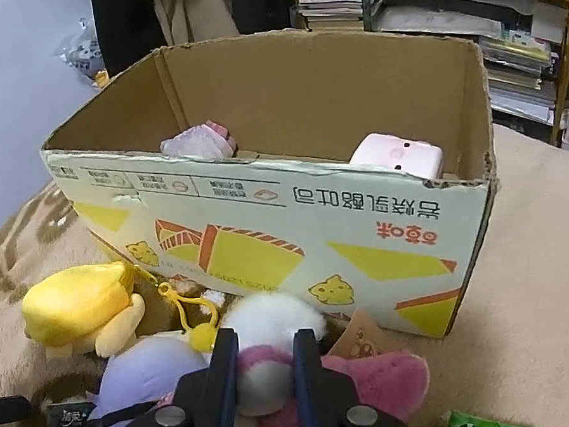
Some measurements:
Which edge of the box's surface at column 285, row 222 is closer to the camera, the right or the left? The right edge
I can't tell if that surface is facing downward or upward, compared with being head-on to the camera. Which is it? Downward
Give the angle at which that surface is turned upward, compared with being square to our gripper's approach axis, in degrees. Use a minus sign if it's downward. -40
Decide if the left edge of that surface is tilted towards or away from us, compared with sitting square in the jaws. Away from us
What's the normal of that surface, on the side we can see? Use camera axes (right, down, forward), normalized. (-0.33, 0.72, -0.61)
